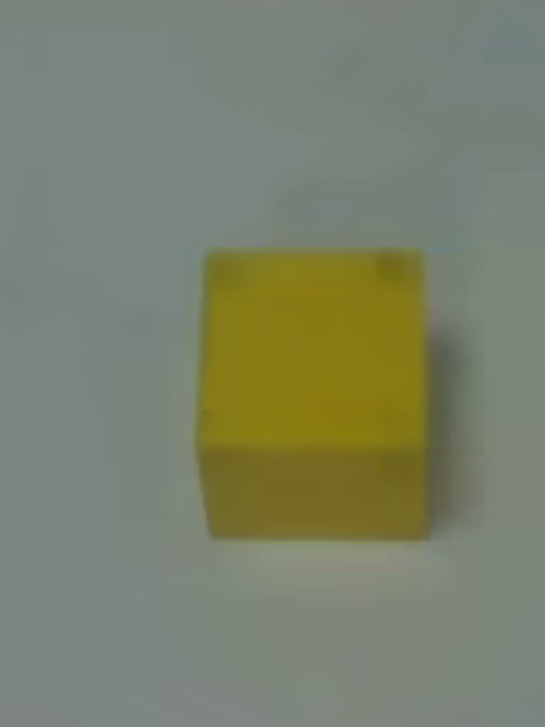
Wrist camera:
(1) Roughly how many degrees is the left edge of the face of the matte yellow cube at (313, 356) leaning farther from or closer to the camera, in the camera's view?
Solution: Farther by 1°.
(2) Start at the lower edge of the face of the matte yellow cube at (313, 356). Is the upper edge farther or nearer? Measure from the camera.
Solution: Farther.
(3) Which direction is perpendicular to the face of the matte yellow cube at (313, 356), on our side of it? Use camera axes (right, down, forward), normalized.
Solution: [-0.04, -0.47, -0.88]
